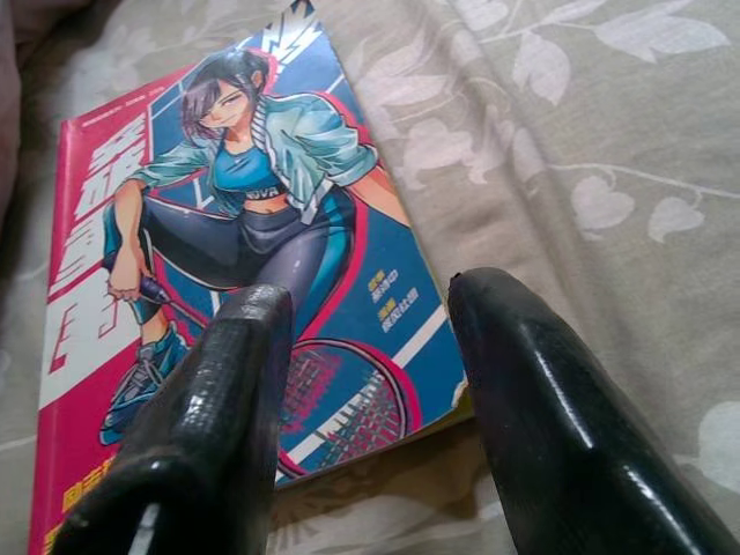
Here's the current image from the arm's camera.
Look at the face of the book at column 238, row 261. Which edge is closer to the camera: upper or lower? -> The lower edge
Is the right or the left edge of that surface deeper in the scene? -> The left edge
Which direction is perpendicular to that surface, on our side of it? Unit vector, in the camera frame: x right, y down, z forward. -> x=-0.28, y=-0.42, z=-0.86
